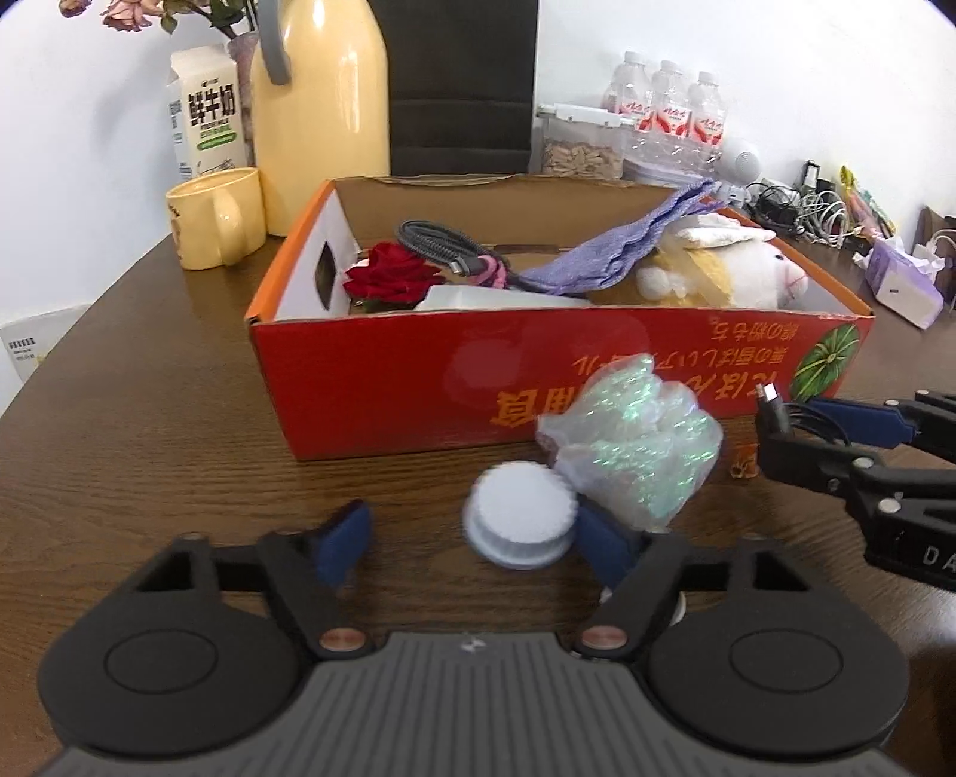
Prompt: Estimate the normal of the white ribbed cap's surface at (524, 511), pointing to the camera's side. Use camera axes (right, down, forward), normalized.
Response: (-0.10, -0.66, -0.74)

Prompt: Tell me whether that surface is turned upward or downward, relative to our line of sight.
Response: up

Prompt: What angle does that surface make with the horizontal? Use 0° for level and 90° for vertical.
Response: 12 degrees

